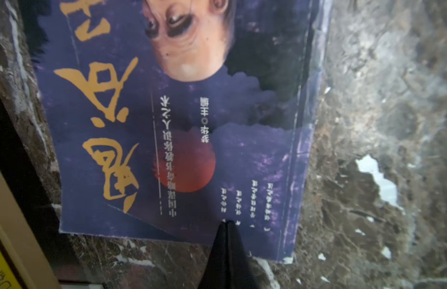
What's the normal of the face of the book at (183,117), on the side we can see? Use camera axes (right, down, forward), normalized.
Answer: x=-0.22, y=0.27, z=-0.94
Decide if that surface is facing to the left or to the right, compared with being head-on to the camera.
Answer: To the left.
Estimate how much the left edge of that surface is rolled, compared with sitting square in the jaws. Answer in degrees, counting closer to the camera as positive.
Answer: -11
